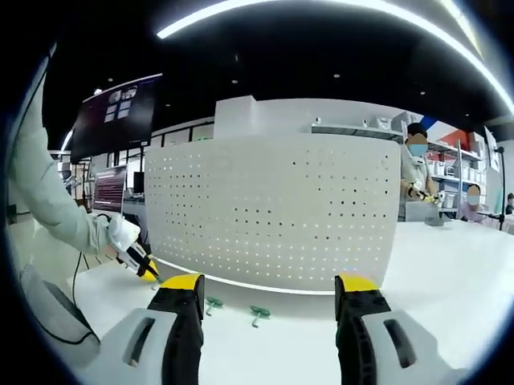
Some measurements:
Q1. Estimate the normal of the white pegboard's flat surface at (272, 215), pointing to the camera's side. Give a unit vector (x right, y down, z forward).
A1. (-0.28, 0.07, -0.96)

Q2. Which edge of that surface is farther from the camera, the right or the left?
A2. left

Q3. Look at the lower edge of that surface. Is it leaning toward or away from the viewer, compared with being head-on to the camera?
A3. away

